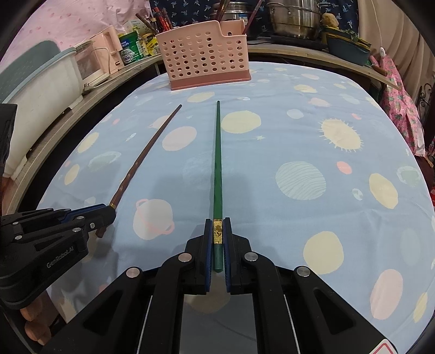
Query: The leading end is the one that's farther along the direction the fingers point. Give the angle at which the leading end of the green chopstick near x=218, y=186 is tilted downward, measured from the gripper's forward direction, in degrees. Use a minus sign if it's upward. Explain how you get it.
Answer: Ends: upper x=218, y=100; lower x=217, y=272
Axis, lower to upper (right, down, forward): [0.01, -0.75, 0.66]
Fingers: [0.01, -0.22, 0.98]
Result: -36
